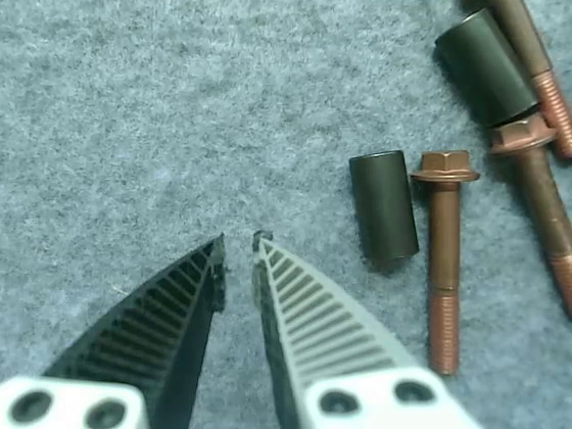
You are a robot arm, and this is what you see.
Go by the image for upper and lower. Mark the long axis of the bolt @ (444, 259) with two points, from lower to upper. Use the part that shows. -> (445, 375) and (443, 151)
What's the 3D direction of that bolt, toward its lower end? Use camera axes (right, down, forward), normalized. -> [0.04, 0.98, 0.19]
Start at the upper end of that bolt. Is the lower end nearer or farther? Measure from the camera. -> farther
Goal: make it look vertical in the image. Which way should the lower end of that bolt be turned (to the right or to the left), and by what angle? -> 0 degrees
